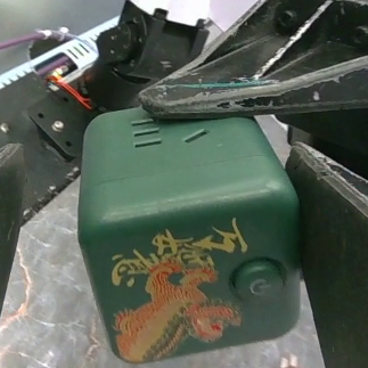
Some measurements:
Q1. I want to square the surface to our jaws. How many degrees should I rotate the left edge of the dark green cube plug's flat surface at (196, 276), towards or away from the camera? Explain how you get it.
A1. Normal (right, down, forward): (0.12, 0.54, -0.83)
Line between the fingertips: (1.00, 0.00, 0.05)
Result: turn it 5 deg away from the camera

